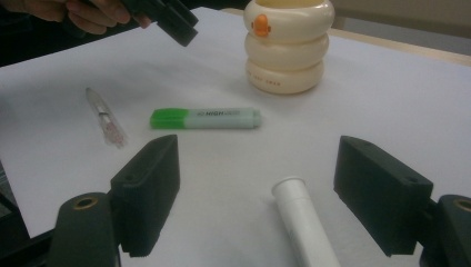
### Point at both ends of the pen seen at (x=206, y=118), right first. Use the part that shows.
(x=260, y=119) and (x=150, y=118)

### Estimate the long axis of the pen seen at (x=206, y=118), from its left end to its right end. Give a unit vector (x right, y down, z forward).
[0.99, 0.02, -0.11]

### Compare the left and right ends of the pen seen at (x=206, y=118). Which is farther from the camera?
The left end

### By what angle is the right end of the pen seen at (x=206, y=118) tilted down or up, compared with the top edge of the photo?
1 degree down

